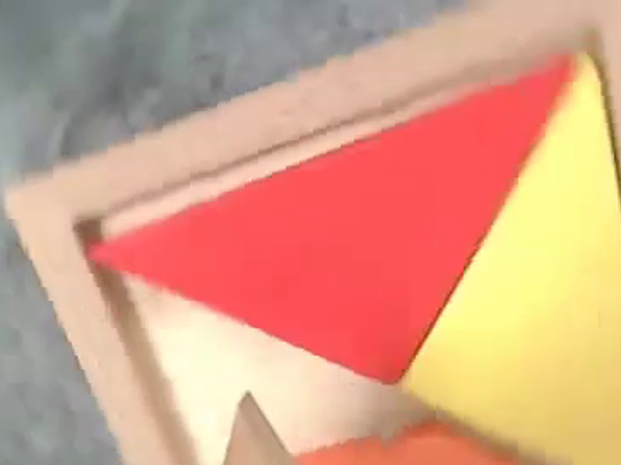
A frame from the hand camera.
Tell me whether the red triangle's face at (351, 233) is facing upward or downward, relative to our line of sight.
Down.
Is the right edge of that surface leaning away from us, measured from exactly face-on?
Yep.
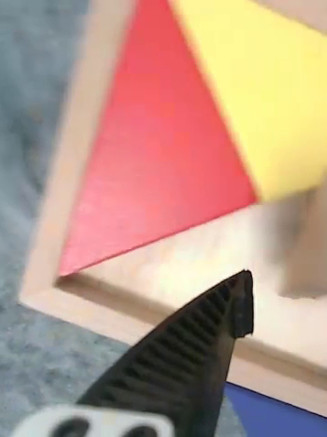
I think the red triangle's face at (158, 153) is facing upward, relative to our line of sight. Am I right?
Nope.
